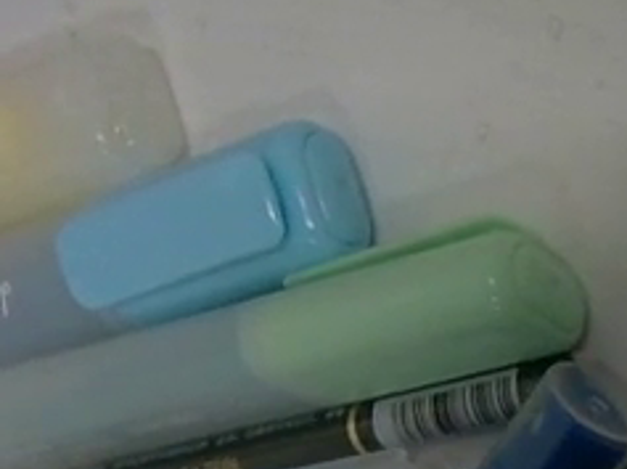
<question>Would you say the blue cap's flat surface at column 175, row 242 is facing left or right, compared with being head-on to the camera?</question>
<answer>left</answer>
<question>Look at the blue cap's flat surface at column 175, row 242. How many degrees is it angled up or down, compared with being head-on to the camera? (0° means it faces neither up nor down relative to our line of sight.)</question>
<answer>down by 3 degrees</answer>
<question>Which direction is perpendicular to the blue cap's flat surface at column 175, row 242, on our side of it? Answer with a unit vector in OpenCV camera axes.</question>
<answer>x=-0.64, y=0.03, z=-0.77</answer>
